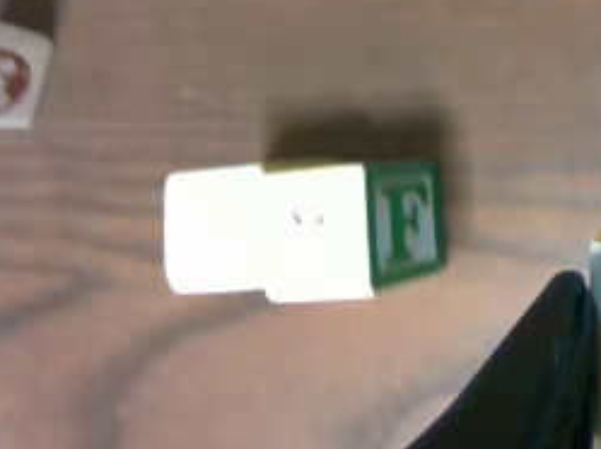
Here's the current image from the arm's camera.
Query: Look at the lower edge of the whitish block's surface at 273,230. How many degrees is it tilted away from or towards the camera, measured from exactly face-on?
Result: 7° away
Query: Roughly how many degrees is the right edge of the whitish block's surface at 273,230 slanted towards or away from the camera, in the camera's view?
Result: 44° towards
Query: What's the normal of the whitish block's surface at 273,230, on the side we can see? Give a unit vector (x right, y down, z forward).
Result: [-0.68, 0.08, -0.73]
